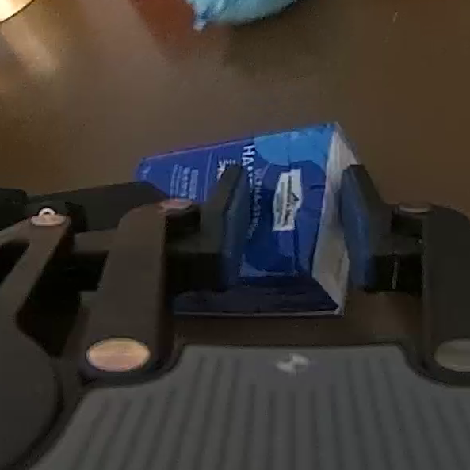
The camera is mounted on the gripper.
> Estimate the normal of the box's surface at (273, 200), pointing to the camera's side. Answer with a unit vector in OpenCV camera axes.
x=-0.48, y=-0.43, z=-0.77
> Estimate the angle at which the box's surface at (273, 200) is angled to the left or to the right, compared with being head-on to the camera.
left by 29°
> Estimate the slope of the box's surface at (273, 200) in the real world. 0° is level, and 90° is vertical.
9°
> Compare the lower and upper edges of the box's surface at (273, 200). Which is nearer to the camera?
lower
